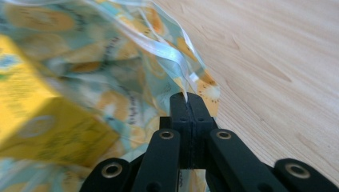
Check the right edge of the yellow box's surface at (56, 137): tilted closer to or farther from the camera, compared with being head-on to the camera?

farther

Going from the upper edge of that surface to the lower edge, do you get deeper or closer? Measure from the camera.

deeper

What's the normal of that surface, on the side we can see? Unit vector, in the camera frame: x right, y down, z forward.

x=0.75, y=0.58, z=-0.31

